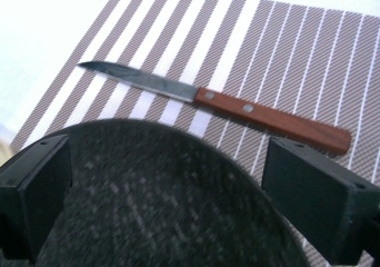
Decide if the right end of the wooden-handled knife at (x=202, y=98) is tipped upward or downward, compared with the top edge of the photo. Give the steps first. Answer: Ends: right (x=351, y=144); left (x=80, y=60)
Result: down
